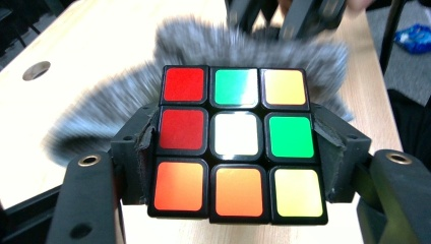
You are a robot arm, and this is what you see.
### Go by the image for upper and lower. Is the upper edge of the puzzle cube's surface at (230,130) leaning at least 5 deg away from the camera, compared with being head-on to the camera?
Yes.

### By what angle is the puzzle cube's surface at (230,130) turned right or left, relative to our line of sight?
Right by 4 deg.

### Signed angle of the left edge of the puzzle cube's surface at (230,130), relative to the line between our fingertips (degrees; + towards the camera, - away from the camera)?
0

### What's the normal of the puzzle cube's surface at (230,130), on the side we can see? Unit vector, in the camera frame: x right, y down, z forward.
[0.00, -0.39, -0.92]

